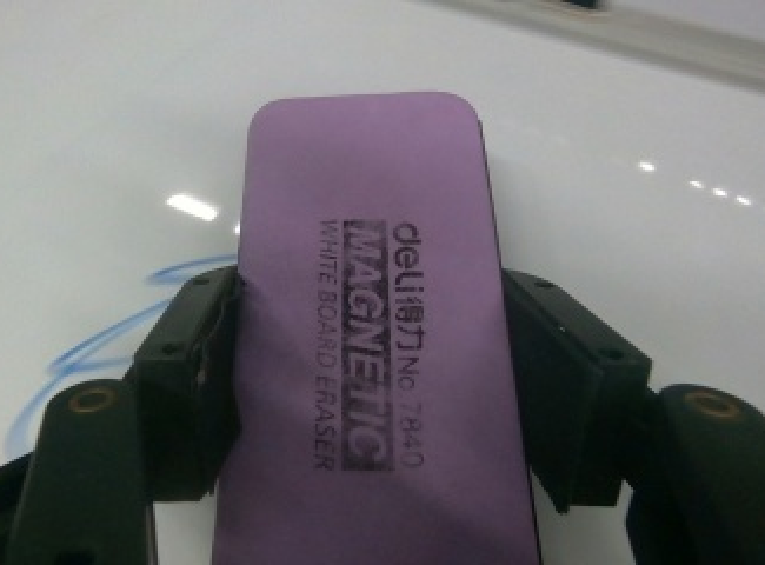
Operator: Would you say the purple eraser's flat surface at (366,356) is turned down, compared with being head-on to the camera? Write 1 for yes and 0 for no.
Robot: 0
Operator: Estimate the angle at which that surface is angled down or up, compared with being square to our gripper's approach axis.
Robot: up by 37°
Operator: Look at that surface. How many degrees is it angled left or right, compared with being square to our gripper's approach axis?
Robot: left by 6°
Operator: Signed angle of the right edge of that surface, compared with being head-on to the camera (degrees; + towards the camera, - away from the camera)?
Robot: -1
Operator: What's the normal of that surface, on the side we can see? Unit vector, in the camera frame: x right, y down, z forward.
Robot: x=0.04, y=-0.33, z=-0.94
